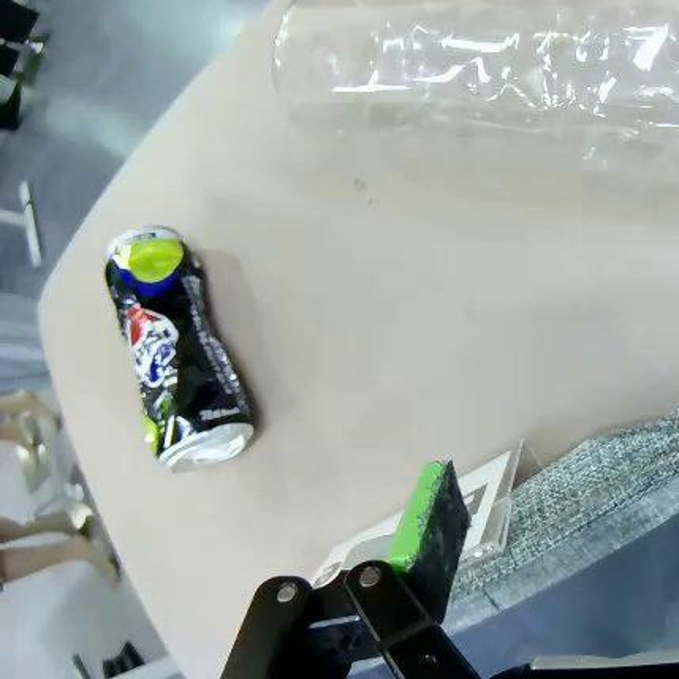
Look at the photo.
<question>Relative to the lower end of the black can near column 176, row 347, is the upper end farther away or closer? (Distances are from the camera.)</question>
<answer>farther away</answer>
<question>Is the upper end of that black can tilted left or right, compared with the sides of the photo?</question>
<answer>left</answer>
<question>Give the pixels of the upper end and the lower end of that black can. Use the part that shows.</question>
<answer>column 145, row 227 and column 217, row 463</answer>
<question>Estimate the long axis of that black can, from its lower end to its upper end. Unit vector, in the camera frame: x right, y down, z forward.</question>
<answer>x=-0.39, y=-0.85, z=0.35</answer>
